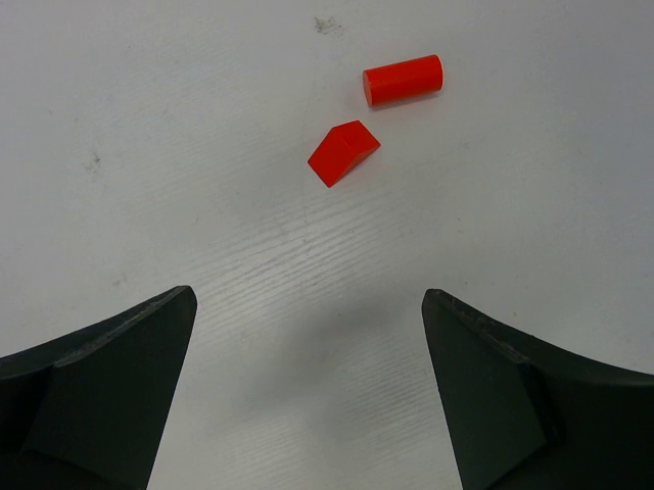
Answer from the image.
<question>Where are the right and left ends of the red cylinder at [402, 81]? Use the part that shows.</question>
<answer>[442, 70] and [364, 91]</answer>
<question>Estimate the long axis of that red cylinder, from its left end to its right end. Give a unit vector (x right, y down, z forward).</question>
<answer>[0.96, -0.27, 0.02]</answer>
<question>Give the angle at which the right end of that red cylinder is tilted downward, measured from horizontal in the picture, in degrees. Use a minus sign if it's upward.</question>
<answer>-15</answer>
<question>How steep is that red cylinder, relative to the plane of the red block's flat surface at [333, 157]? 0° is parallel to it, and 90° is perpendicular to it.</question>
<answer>41°.</answer>
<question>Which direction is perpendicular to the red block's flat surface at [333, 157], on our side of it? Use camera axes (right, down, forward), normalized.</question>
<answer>[-0.56, 0.39, -0.73]</answer>
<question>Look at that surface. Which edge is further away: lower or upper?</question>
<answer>Lower.</answer>
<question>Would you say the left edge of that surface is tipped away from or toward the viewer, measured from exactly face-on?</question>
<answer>Away.</answer>
